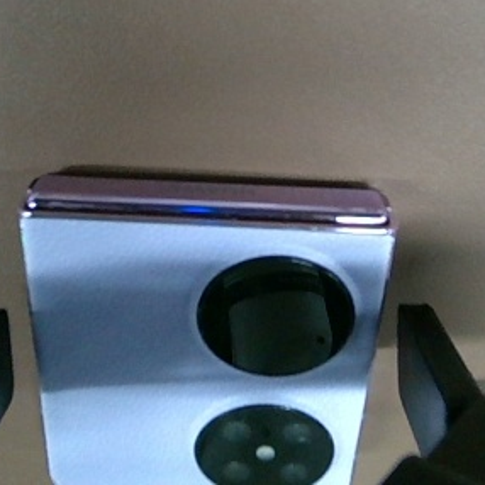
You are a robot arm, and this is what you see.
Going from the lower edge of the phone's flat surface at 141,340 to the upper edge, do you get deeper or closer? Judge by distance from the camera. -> closer
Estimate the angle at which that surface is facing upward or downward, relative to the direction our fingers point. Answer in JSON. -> {"direction": "down", "degrees": 15}
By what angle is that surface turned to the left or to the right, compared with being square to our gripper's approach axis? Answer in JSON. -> {"direction": "left", "degrees": 4}
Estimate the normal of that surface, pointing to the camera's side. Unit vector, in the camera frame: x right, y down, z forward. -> [-0.06, 0.59, -0.81]
